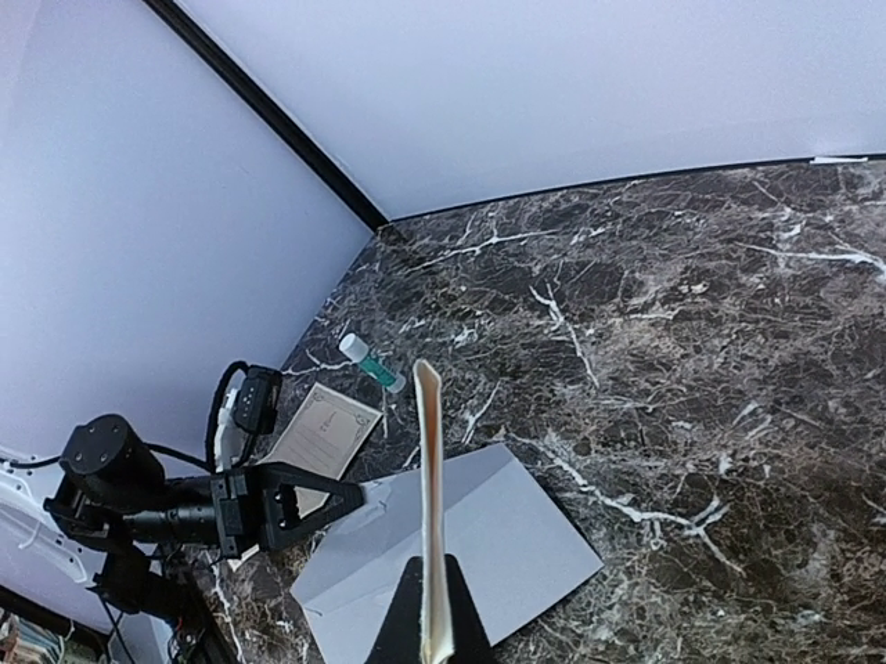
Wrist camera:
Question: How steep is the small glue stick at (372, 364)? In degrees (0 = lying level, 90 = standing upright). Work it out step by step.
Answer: Ends: right (401, 390); left (343, 338)
Axis, left to right (right, down, forward): x=0.58, y=0.61, z=0.54
Up: x=-0.58, y=-0.59, z=-0.56
Result: 89 degrees

